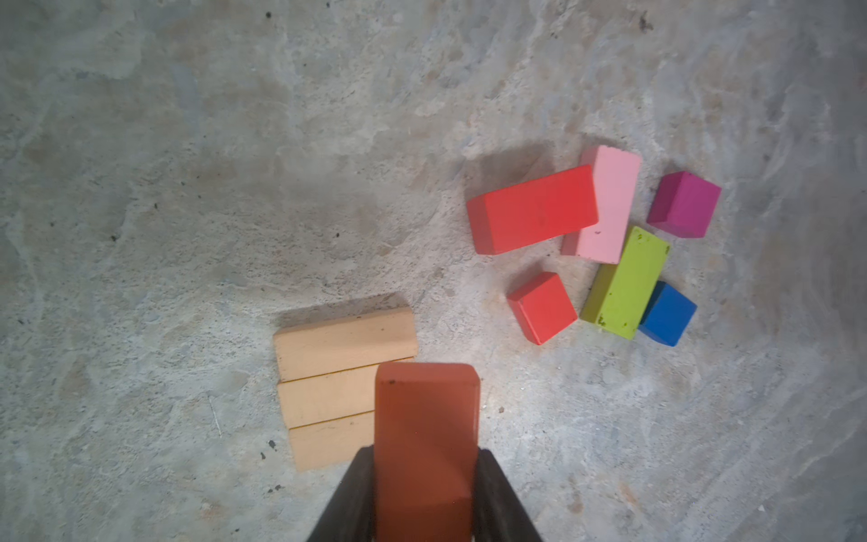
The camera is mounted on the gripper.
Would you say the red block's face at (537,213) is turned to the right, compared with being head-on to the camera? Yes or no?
Yes
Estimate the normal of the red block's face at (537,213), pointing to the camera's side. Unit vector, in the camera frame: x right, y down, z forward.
(0.20, 0.11, -0.97)
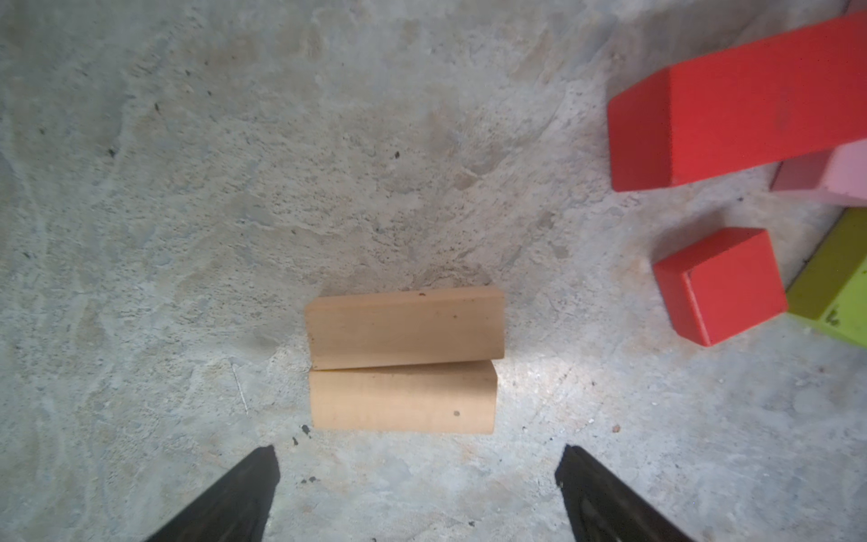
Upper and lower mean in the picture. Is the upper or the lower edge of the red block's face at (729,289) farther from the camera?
Lower
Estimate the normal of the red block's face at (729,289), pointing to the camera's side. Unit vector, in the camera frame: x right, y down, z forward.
(0.00, 0.16, -0.99)
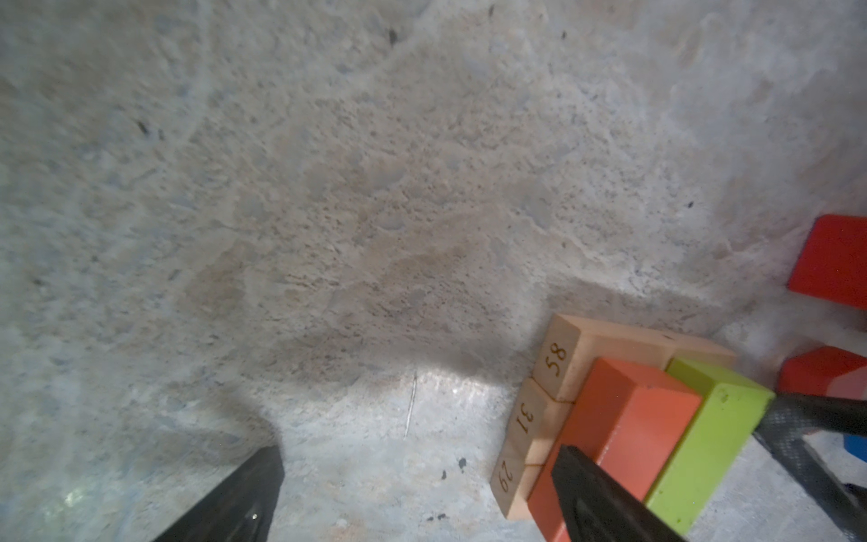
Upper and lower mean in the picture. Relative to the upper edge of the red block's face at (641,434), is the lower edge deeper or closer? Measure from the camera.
Deeper
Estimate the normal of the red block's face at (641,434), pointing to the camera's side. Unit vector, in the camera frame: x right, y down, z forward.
(0.25, 0.25, -0.94)
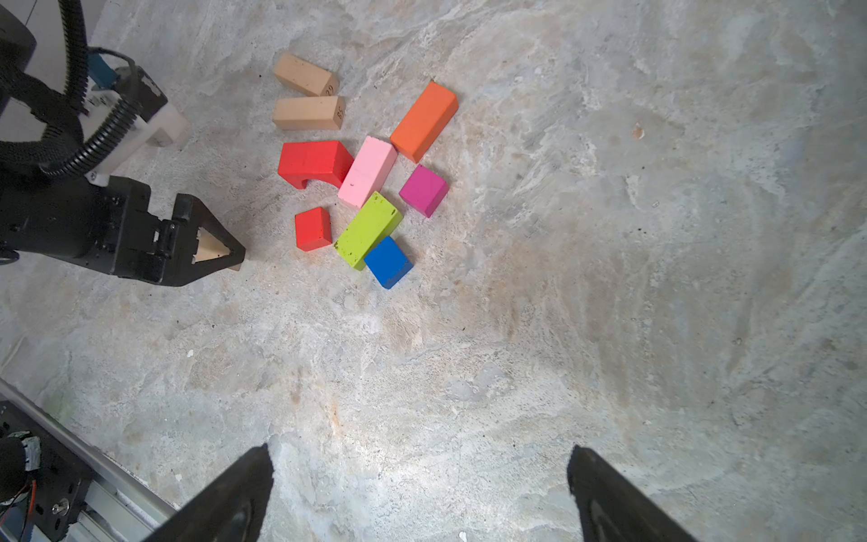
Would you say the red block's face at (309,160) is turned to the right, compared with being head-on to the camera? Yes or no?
No
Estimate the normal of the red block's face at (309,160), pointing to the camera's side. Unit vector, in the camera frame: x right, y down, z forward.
(-0.26, -0.17, -0.95)
